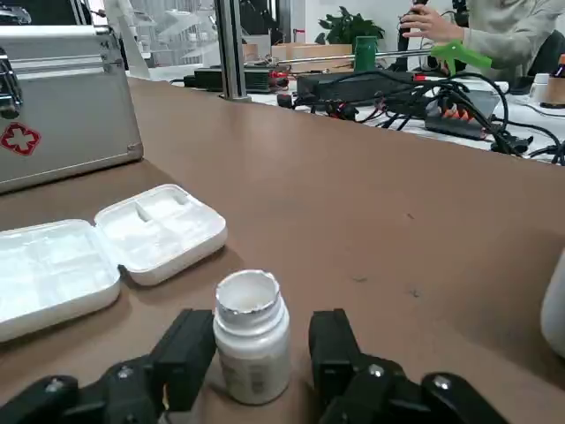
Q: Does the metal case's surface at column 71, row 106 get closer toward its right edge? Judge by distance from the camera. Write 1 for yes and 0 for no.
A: 0
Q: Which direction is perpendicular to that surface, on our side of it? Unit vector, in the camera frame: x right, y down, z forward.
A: [0.65, 0.35, -0.67]
